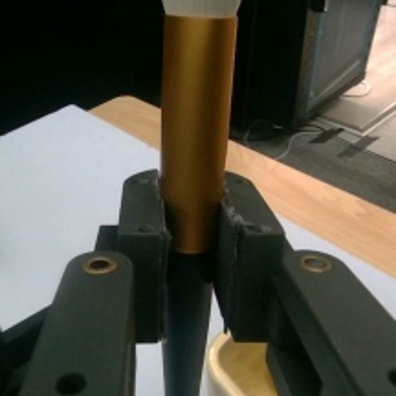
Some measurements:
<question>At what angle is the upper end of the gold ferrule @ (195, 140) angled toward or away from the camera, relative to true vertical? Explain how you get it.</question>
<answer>Ends: upper (203, 17); lower (188, 252)
Axis, lower to upper (right, down, forward): [0.06, -0.93, -0.37]
Up: [-0.01, -0.76, -0.65]
Result: Away from the camera by 19 degrees.</answer>
